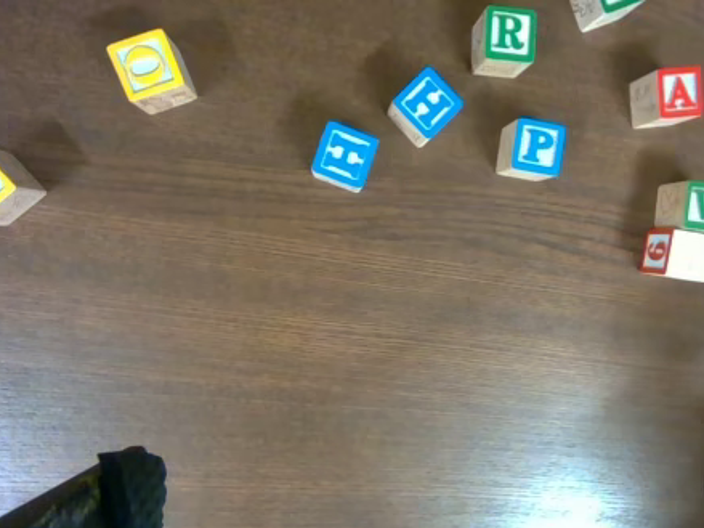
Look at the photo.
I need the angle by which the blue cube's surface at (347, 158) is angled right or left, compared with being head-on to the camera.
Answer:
right by 2 deg
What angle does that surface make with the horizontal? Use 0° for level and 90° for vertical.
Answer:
0 deg
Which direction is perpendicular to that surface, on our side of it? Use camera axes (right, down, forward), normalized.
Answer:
x=0.03, y=0.04, z=-1.00
